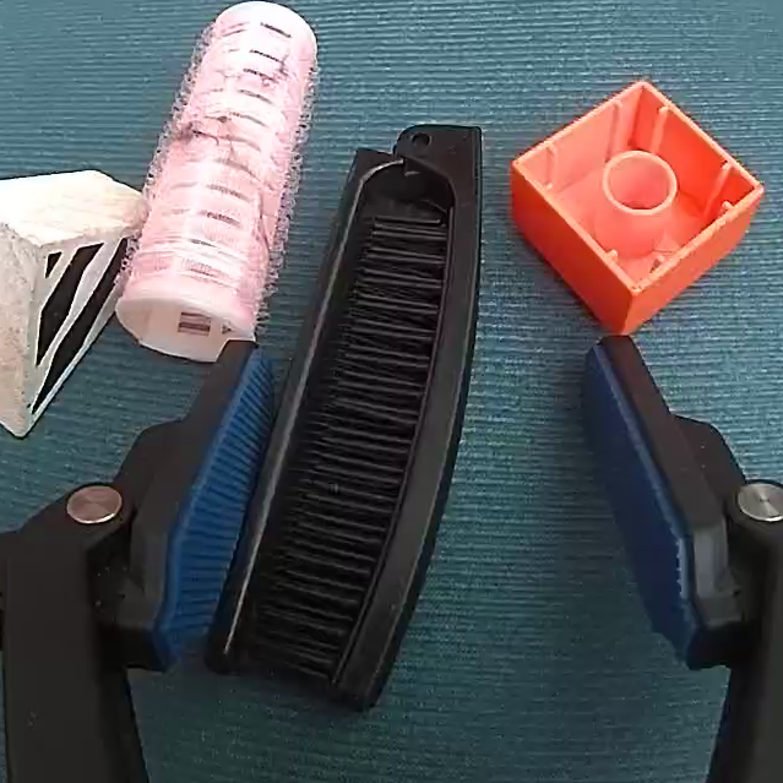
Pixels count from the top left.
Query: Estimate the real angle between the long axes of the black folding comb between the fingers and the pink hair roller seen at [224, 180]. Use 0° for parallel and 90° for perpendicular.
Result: 7 deg
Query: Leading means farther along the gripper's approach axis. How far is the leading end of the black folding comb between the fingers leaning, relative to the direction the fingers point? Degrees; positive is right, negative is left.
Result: 12
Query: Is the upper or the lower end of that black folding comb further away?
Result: The upper end
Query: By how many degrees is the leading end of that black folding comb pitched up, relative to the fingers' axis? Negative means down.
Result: 37
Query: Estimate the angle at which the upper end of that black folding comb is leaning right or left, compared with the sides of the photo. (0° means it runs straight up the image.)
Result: 12 deg right
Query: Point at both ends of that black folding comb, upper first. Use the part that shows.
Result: [430, 116] and [301, 697]
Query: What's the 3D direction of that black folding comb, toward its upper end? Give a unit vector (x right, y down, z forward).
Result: [0.19, -0.92, 0.34]
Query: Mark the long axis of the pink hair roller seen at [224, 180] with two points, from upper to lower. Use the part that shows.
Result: [270, 1] and [186, 361]
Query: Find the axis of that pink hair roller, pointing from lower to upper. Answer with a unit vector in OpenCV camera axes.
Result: [0.07, -0.95, 0.31]
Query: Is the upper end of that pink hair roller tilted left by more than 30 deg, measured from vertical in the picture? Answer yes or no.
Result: No
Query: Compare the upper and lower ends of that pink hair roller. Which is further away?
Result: The upper end
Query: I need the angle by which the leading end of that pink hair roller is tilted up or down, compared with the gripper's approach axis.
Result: 40 deg up
